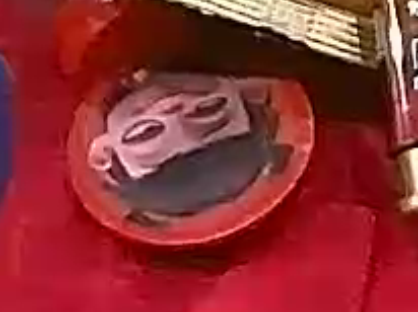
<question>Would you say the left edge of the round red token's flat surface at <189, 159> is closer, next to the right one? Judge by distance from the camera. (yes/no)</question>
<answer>No.</answer>
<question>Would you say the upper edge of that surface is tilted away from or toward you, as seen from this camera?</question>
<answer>Away from me.</answer>
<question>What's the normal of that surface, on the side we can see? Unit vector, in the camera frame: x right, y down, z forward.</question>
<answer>(-0.25, -0.51, -0.83)</answer>
